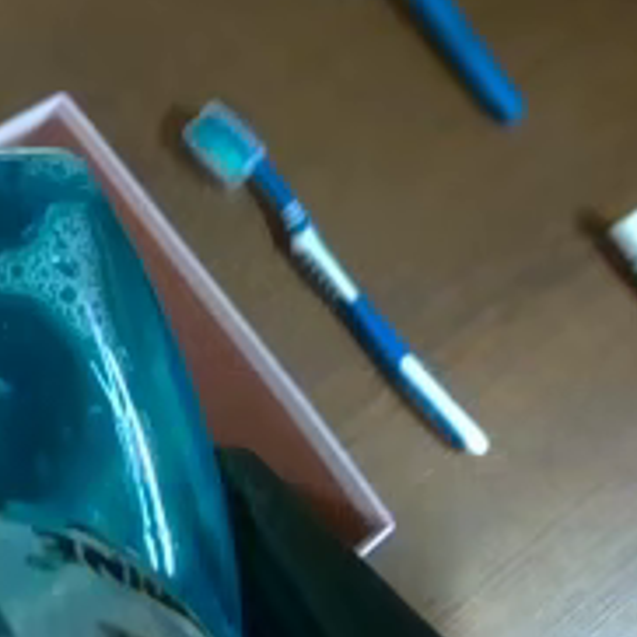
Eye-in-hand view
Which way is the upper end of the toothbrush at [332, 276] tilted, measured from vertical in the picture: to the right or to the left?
Left
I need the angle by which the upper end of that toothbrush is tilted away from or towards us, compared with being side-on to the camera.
Away by 4°
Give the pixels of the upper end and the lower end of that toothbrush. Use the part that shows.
[203, 109] and [473, 460]
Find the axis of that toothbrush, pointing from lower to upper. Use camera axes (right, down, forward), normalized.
(-0.59, -0.81, 0.05)
